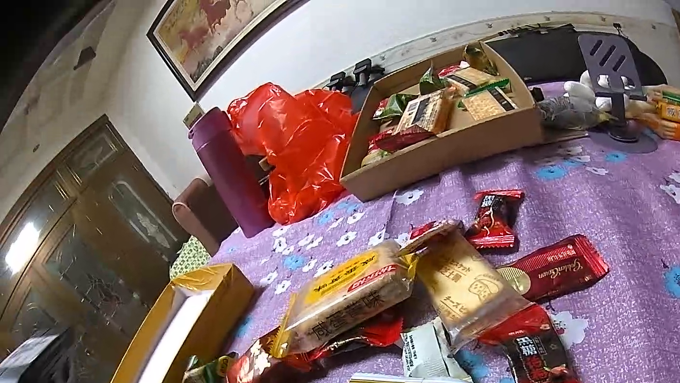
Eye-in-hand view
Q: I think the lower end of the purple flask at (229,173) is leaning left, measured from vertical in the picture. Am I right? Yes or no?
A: No.
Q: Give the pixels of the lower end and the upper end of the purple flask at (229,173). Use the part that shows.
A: (259,232) and (202,113)
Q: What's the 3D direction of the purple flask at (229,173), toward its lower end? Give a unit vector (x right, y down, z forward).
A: x=0.36, y=0.91, z=0.20
